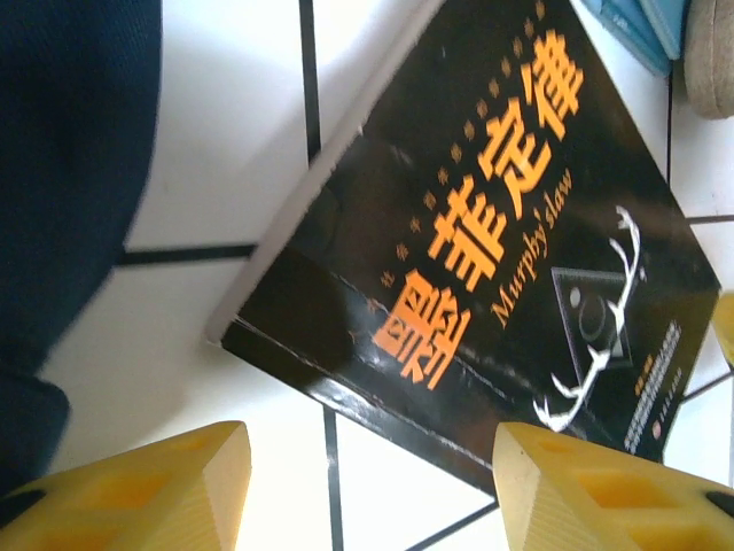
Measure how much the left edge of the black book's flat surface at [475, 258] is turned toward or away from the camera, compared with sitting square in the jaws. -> 33 deg toward.
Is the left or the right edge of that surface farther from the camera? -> Right.
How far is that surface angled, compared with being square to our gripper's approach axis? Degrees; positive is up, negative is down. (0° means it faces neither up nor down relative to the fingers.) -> 20
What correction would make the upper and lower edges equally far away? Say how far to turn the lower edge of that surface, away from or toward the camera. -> Turn it 5 deg toward the camera.
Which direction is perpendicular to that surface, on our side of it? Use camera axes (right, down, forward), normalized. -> [0.54, 0.08, -0.84]
